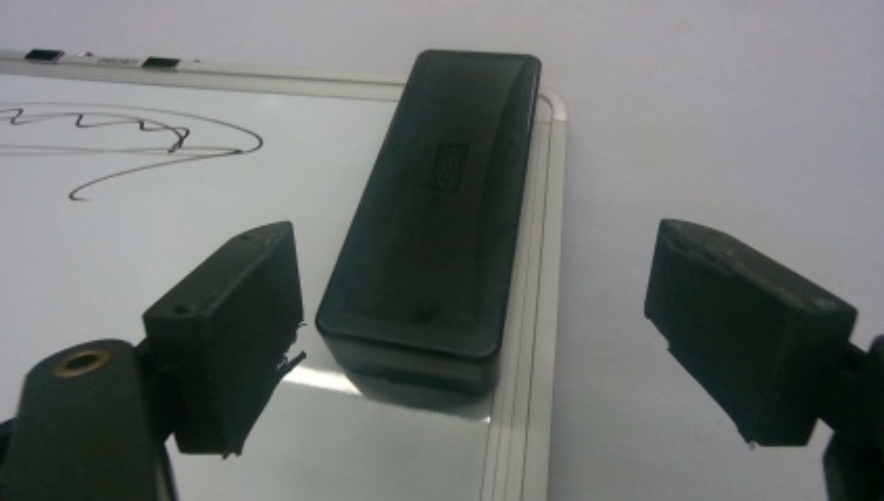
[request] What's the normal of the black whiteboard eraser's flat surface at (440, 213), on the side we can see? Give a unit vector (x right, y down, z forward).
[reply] [-0.04, -0.54, -0.84]
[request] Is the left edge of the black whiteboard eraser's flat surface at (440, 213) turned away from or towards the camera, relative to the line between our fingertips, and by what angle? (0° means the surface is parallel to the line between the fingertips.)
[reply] Away by 3 degrees
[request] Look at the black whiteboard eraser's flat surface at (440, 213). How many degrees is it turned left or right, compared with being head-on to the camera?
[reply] Left by 3 degrees
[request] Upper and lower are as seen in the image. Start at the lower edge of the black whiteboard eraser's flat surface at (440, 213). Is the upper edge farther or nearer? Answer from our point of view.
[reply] Farther
